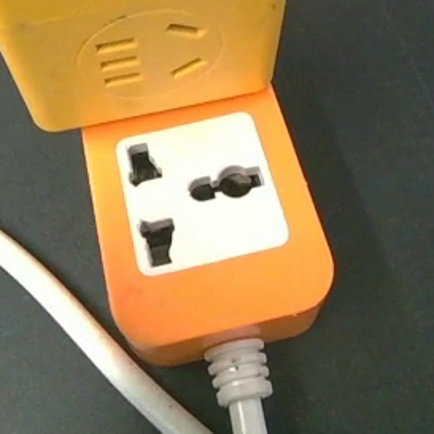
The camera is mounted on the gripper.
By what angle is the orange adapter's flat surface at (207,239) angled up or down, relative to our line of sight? 17 degrees up
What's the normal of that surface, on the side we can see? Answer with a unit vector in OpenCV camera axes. (-0.01, -0.32, -0.95)
